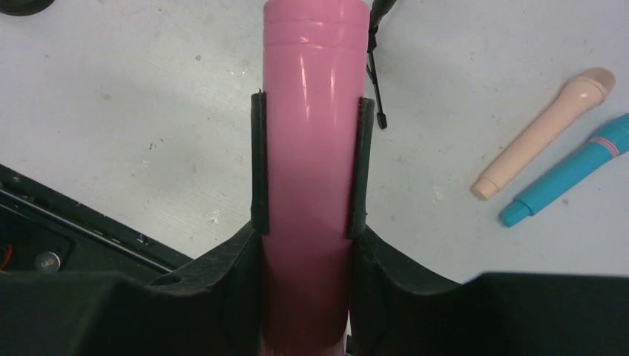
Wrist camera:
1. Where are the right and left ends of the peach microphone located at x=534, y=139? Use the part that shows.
x=606, y=69 and x=477, y=196
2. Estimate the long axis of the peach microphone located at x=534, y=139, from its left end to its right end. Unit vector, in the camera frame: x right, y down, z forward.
[0.70, -0.71, -0.05]
